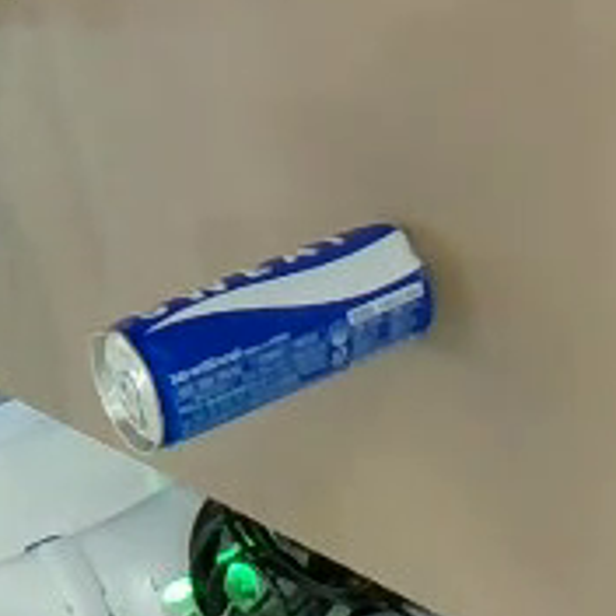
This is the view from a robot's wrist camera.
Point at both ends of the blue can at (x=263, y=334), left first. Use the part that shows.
(x=105, y=405) and (x=421, y=262)
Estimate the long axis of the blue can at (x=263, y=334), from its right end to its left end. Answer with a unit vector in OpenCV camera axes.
(-0.80, 0.36, -0.48)
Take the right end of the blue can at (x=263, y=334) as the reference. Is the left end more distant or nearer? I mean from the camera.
Nearer
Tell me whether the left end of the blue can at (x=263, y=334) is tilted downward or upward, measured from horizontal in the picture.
Down
